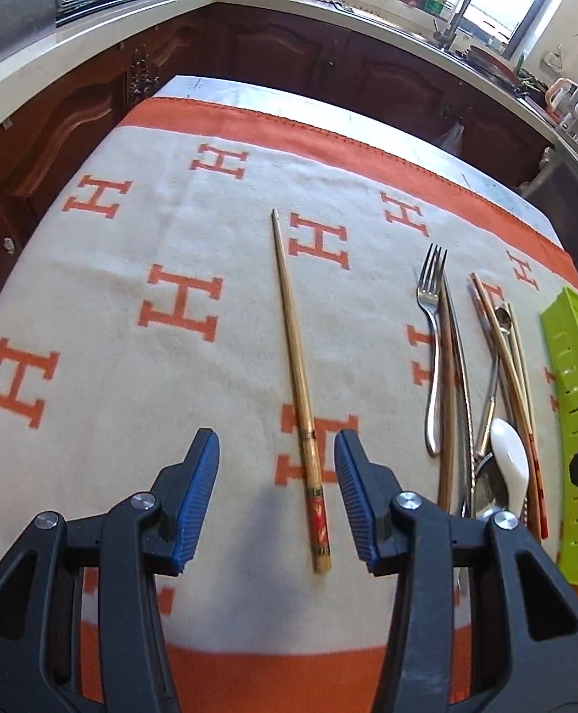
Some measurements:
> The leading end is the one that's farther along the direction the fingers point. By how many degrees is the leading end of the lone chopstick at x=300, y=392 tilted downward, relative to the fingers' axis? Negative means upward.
-50
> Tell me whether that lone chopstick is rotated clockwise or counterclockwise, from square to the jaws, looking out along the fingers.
CCW.
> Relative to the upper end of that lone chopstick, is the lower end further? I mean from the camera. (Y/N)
N
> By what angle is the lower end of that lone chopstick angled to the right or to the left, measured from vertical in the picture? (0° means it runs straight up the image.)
8 degrees right.
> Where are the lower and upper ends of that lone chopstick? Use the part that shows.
x=324, y=573 and x=273, y=209
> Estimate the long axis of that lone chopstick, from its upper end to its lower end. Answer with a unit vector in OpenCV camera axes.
x=0.13, y=0.92, z=-0.38
